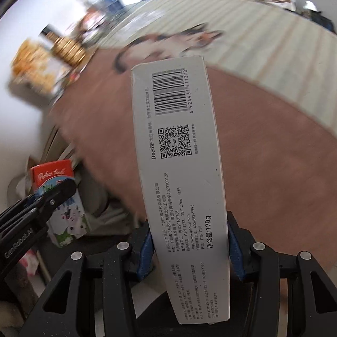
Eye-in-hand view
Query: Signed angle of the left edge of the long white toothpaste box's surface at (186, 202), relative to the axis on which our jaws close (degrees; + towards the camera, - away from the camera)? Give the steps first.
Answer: Normal (right, down, forward): (-0.12, 0.06, -0.99)
Line between the fingertips: (0.99, 0.00, -0.13)
Result: 0
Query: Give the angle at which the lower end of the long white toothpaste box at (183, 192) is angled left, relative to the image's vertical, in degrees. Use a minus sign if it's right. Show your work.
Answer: Ends: lower (202, 325); upper (168, 58)
Result: -7
